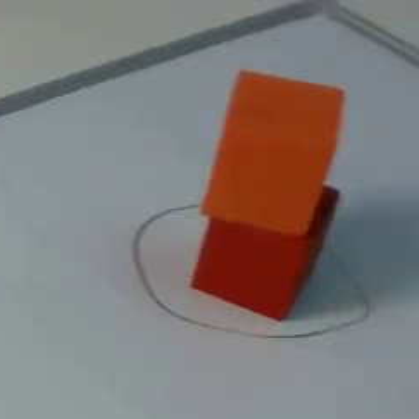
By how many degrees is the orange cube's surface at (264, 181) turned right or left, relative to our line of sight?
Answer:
left by 11°
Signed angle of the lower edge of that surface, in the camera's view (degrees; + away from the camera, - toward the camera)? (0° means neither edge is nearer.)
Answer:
28
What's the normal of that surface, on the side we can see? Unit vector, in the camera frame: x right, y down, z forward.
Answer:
x=-0.20, y=0.48, z=-0.86
